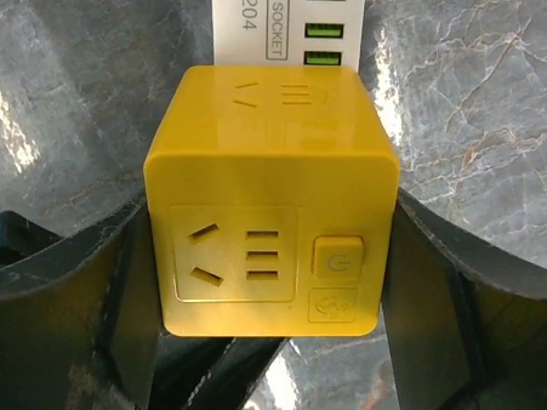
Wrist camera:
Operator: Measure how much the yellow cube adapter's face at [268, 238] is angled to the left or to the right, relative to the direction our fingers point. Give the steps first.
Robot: Normal (right, down, forward): x=0.00, y=0.57, z=-0.82
Fingers: x=0.00, y=-0.86, z=0.51
Result: To the right by 1 degree
